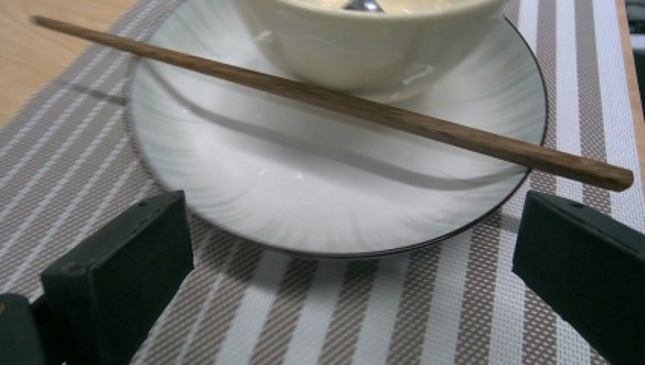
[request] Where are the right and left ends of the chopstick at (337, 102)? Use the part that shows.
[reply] (632, 182) and (32, 19)
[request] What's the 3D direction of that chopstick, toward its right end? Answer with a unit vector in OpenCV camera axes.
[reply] (0.94, 0.30, -0.18)
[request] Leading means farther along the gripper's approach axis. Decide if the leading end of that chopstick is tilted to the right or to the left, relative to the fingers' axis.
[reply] To the left
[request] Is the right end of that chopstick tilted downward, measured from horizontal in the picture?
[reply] Yep
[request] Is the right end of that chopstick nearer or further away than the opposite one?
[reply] Nearer
